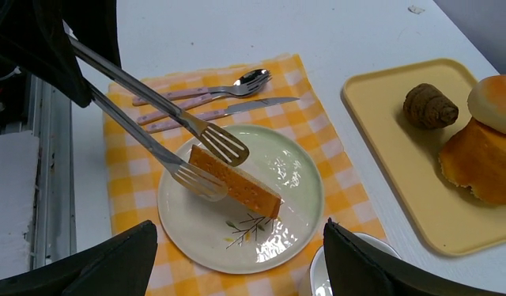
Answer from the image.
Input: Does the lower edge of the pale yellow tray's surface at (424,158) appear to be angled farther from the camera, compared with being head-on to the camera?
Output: no
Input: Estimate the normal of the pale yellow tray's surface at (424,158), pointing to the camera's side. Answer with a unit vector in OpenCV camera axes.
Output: x=0.00, y=-0.58, z=-0.82
